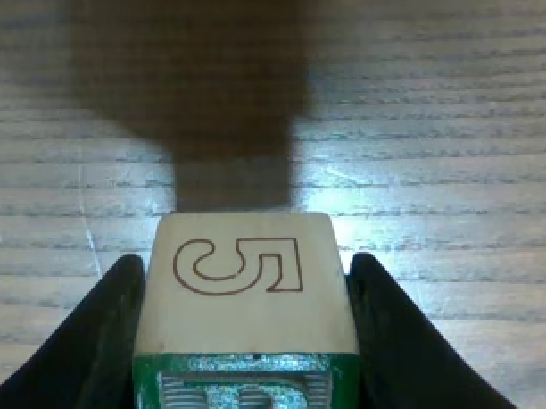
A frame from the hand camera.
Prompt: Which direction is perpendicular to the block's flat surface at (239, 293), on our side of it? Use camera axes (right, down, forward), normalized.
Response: [-0.05, -0.81, -0.58]

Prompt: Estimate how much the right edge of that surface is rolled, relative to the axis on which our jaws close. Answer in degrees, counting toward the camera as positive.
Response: 5

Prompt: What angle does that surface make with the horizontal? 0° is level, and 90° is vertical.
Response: 83°.

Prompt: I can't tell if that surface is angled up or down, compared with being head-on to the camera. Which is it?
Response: Up.

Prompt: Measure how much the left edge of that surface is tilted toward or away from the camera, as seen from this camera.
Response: 7° away.

